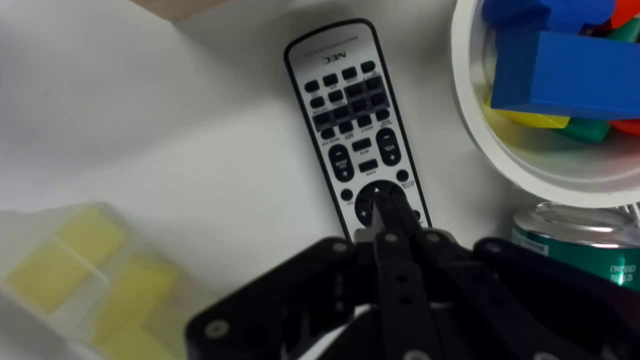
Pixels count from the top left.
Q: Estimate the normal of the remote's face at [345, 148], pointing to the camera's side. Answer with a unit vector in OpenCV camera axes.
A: x=0.05, y=0.25, z=-0.97
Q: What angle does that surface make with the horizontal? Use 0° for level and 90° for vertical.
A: 2°
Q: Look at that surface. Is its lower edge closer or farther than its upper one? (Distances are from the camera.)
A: farther
